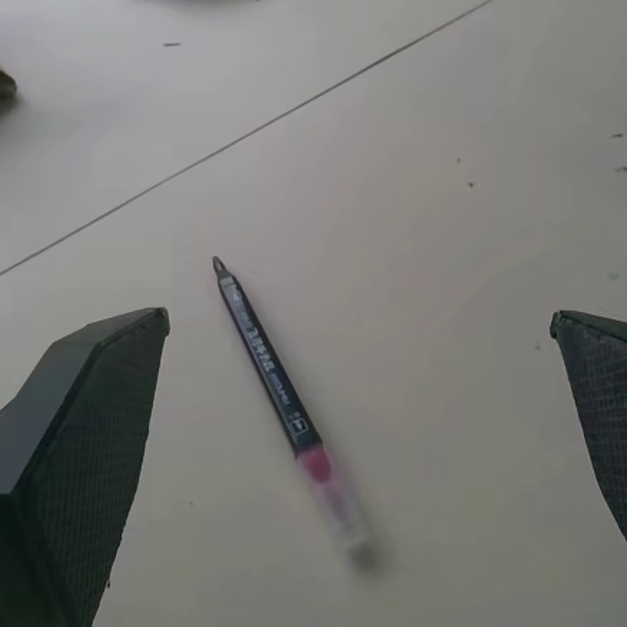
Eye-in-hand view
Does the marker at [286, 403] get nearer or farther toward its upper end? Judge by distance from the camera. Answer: Farther
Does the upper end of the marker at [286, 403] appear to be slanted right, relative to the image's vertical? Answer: No
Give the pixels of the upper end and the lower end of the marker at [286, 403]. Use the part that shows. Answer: [216, 256] and [363, 562]
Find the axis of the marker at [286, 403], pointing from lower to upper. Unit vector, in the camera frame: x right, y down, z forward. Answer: (-0.42, -0.73, 0.54)
